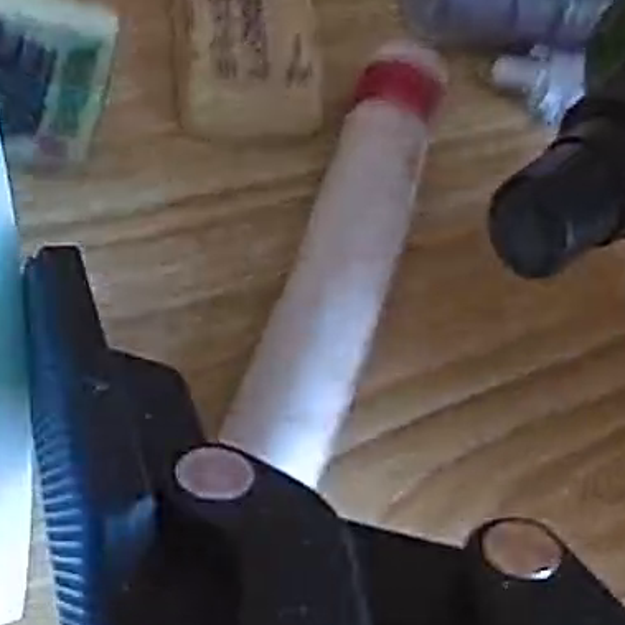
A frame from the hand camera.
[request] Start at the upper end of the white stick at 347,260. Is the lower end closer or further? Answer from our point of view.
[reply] closer
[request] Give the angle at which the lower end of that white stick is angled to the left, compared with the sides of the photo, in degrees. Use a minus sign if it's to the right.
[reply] 18
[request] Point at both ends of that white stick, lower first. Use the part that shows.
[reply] 269,472 and 411,43
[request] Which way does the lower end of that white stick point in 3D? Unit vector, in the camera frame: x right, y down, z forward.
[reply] [-0.29, 0.84, -0.45]
